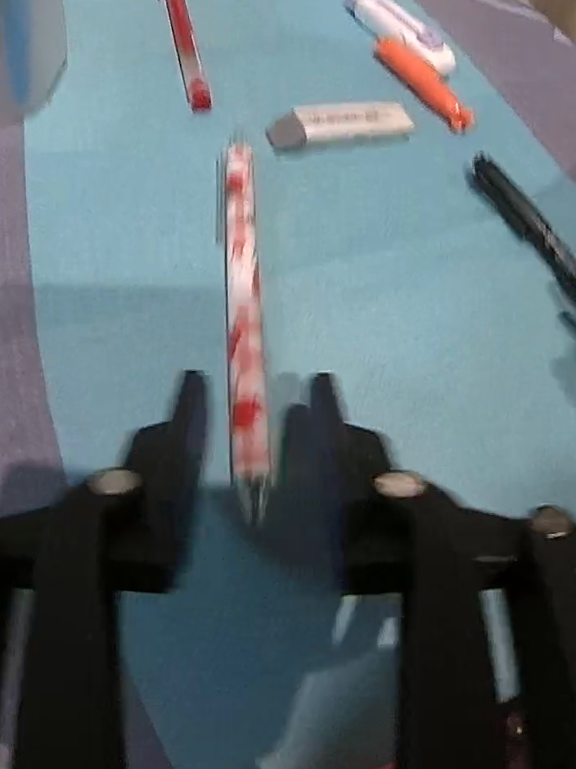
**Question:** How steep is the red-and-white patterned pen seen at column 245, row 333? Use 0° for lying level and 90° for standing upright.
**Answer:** 0 deg

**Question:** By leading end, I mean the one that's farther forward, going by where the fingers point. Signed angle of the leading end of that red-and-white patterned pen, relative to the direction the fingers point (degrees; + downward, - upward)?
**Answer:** -42

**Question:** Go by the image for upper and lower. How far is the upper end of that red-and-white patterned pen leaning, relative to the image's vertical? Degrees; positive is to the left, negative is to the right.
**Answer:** 3

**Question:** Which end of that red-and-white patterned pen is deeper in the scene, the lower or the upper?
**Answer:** the upper end

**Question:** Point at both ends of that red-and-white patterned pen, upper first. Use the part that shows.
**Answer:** column 237, row 142 and column 255, row 522

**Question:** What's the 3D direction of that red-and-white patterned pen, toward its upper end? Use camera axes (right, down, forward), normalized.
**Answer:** (-0.08, -0.95, 0.32)

